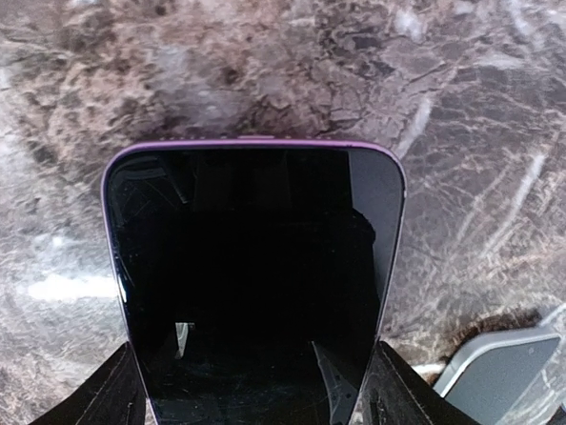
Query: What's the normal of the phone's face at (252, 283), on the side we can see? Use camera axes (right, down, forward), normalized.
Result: x=0.14, y=0.31, z=-0.94
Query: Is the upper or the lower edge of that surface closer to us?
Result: The upper edge
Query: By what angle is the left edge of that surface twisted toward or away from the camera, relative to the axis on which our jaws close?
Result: 3 deg toward the camera
